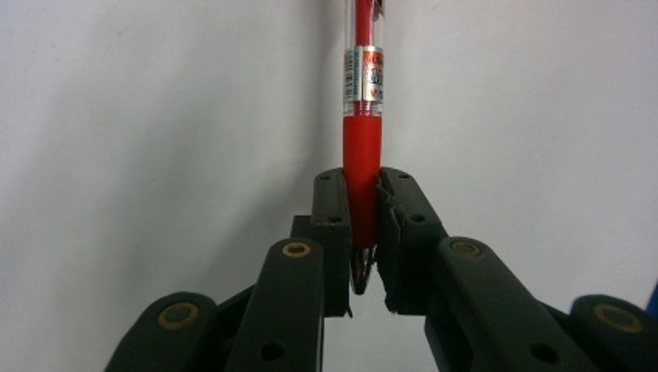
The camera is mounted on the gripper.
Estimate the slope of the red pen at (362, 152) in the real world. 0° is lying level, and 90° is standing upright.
4°.
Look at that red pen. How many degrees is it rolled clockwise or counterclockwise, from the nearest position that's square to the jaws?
Counterclockwise by 1°.
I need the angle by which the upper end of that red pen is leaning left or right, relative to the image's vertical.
0°.
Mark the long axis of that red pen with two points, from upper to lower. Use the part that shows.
(362, 0) and (363, 293)
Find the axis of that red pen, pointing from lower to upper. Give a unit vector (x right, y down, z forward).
[-0.01, -0.99, -0.11]
